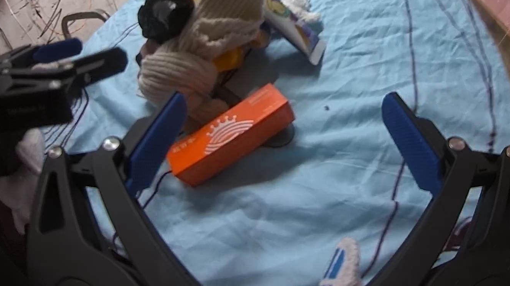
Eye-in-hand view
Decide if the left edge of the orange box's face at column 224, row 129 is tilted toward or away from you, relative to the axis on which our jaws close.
away from me
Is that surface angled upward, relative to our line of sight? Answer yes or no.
yes
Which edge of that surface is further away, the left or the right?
the left edge
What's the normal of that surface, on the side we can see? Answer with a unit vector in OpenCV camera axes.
(-0.33, -0.44, -0.84)
